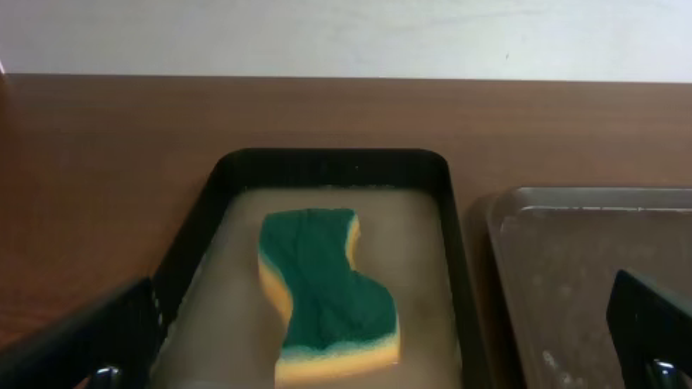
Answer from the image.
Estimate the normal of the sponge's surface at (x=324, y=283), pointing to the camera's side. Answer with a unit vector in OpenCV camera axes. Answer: [-0.03, -0.78, -0.62]
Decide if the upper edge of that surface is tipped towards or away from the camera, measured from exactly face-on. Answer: Away.
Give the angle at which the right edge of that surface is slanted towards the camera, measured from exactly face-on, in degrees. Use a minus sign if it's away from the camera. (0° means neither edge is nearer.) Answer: 5
